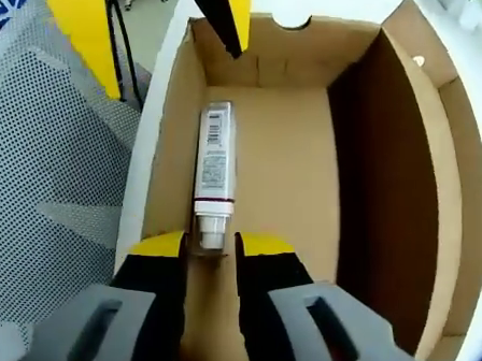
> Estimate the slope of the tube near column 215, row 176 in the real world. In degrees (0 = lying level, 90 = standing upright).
2 deg
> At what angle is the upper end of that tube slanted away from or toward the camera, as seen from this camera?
away by 13 deg
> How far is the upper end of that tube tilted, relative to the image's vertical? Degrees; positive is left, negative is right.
-3
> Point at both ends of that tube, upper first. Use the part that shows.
column 219, row 101 and column 211, row 251
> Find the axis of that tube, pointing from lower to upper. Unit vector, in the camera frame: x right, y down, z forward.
(0.02, -0.98, 0.19)
